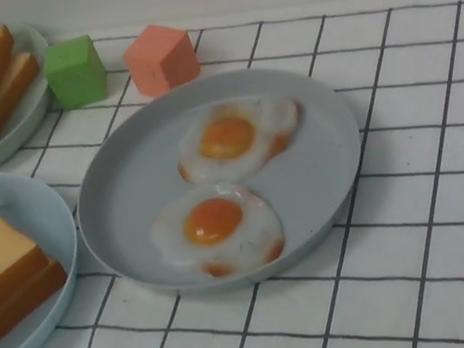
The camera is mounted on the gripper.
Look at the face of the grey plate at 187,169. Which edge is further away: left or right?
Left
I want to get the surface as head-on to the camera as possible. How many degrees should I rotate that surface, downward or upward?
Turn it down by 47°
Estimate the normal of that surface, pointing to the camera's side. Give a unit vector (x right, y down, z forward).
[-0.31, -0.68, -0.66]
